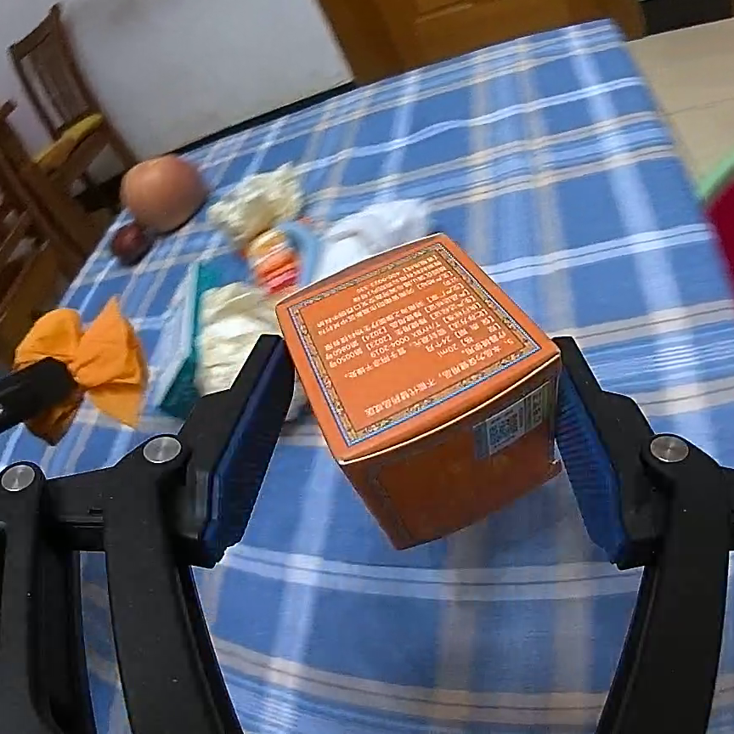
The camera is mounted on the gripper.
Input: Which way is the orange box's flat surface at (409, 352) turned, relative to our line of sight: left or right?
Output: left
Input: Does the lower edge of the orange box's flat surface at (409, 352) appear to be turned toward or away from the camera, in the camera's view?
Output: toward
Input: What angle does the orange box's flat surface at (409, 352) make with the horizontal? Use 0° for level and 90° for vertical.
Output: 10°
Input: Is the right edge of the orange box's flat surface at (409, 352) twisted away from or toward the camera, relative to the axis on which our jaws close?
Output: toward
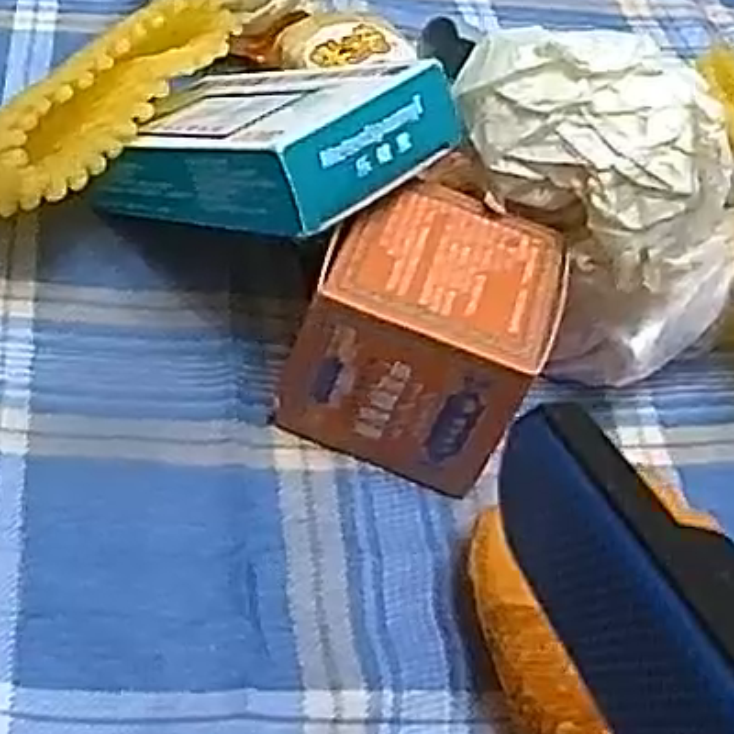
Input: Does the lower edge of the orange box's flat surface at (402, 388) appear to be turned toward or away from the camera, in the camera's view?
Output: away
